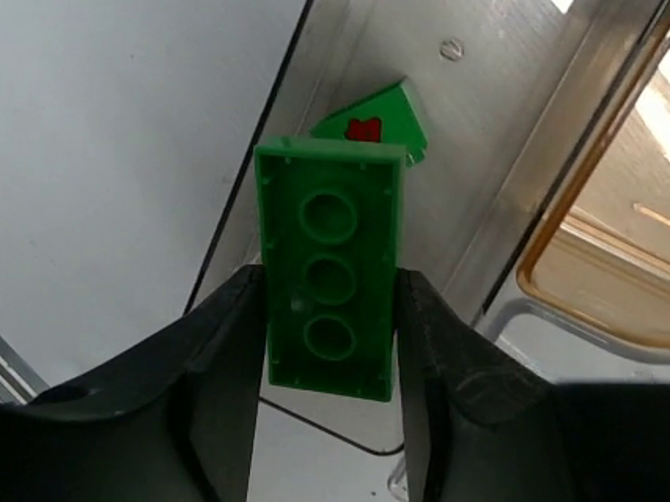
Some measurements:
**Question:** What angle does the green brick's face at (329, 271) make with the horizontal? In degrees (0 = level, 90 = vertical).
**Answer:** 3 deg

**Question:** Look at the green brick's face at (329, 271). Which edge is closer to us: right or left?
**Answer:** right

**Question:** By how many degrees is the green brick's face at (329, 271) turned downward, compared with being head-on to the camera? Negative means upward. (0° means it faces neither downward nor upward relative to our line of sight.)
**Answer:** 26

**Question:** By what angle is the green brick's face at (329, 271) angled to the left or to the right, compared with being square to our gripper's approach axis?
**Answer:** left by 8 deg

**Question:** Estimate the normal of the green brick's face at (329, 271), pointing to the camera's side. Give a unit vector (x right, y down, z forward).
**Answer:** x=-0.16, y=0.40, z=-0.90

